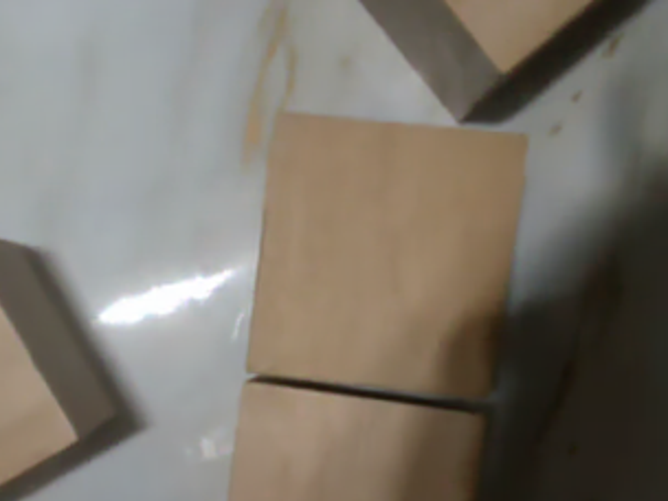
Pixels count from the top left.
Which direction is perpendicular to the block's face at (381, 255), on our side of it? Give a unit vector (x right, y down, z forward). (0.03, -0.06, -1.00)
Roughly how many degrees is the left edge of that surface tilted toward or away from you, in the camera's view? 4 degrees toward
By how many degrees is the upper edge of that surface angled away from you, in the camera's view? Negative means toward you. 3
